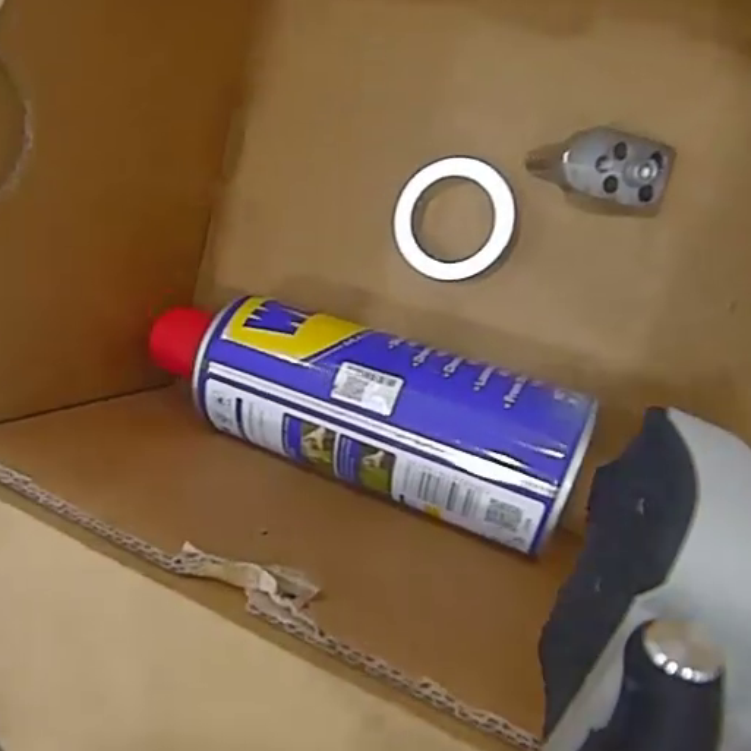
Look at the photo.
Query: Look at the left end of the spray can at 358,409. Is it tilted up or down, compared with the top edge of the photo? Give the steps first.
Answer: Ends: left 151,331; right 571,490
Result: up
